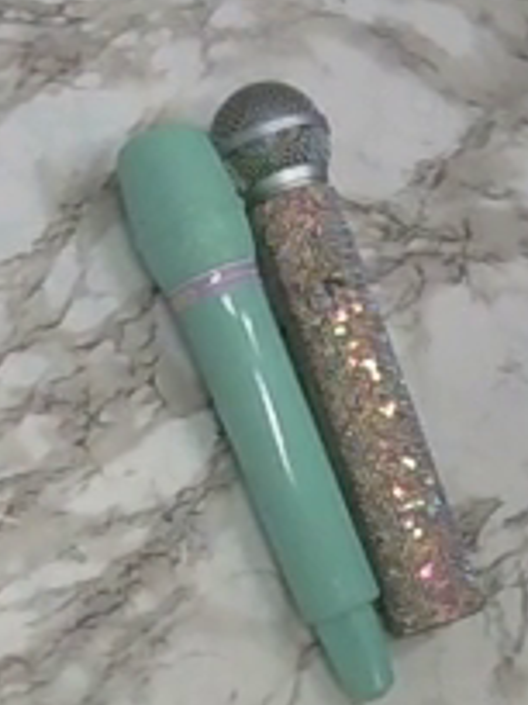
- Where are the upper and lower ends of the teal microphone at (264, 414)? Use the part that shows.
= (155, 129) and (373, 697)
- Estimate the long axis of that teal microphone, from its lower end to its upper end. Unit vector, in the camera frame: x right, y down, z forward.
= [-0.36, -0.93, 0.09]
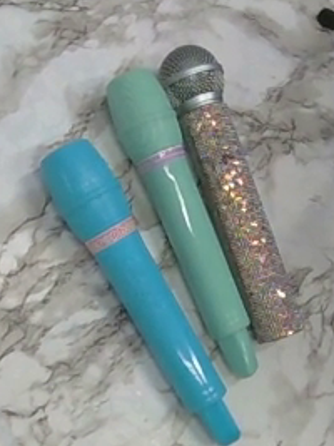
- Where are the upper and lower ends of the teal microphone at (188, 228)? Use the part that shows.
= (124, 73) and (249, 375)
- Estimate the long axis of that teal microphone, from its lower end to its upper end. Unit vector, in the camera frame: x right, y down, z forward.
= [-0.39, -0.92, 0.02]
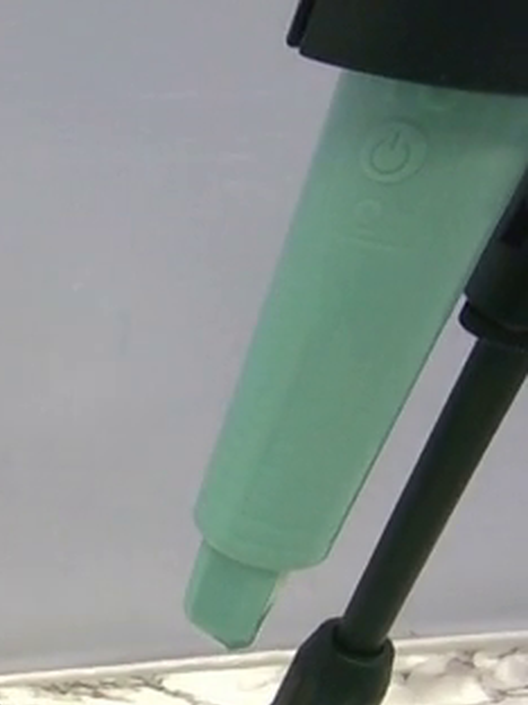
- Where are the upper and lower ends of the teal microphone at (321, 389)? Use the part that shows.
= (465, 84) and (206, 638)
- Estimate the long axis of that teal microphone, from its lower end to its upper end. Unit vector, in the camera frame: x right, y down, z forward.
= [0.29, -0.86, -0.41]
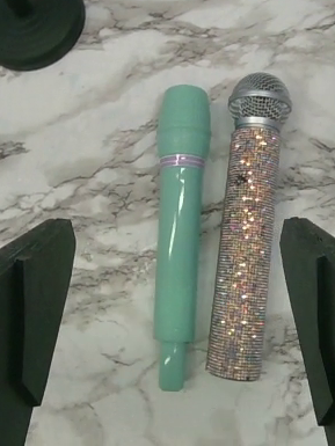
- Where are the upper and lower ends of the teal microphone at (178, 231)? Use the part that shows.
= (186, 85) and (169, 391)
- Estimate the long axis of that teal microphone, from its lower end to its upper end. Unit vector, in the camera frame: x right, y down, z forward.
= [0.06, -1.00, 0.08]
